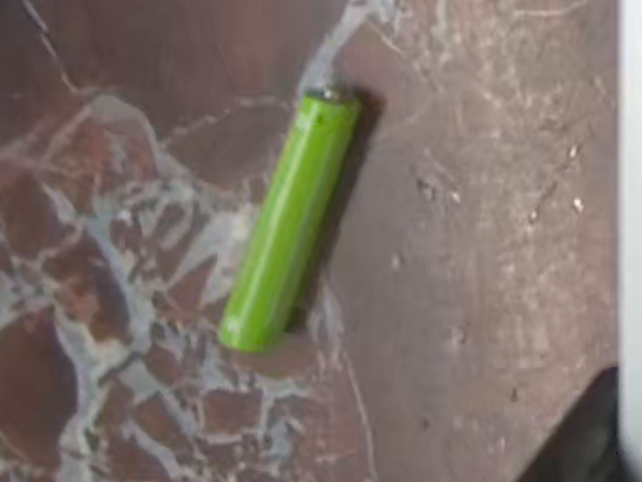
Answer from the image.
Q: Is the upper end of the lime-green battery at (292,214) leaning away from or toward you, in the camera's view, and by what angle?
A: Toward me by 18 degrees.
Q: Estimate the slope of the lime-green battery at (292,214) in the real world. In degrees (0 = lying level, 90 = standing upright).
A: 1 degree.
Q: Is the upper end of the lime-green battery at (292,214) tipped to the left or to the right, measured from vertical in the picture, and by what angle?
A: To the right by 20 degrees.
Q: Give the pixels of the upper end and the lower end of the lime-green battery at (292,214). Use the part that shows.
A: (337,89) and (242,351)
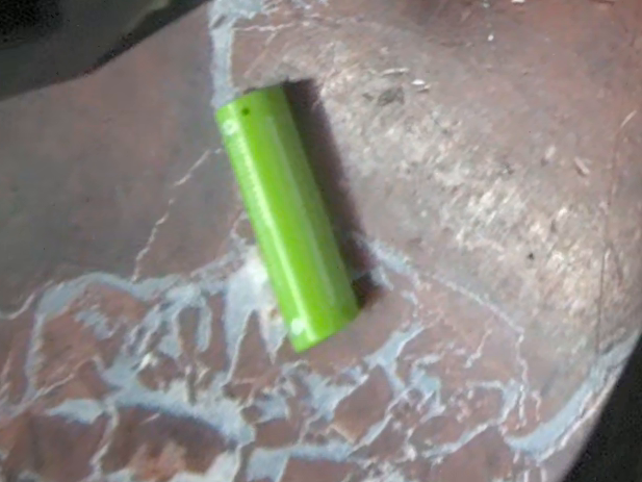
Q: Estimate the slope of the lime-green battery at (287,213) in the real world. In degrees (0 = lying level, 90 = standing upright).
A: 1 degree.
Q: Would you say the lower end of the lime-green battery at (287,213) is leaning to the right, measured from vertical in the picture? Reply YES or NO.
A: YES
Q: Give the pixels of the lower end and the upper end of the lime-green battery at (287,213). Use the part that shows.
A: (330,336) and (246,94)
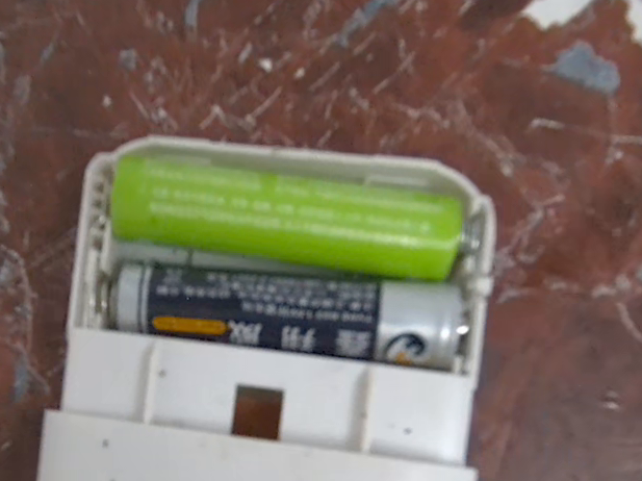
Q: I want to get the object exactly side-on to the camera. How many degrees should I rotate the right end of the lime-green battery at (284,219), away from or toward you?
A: Turn it away from me by 3 degrees.
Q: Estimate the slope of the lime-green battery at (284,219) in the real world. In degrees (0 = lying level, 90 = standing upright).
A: 1 degree.
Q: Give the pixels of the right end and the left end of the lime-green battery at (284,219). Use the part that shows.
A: (461,245) and (113,194)
